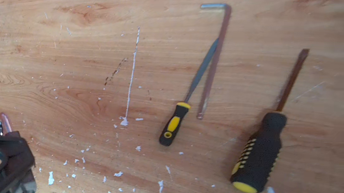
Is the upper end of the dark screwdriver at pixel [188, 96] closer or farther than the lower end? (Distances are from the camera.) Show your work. Ends: upper [217, 38]; lower [163, 145]
Axis, lower to upper (right, down, forward): (0.33, -0.73, 0.60)
Result: farther
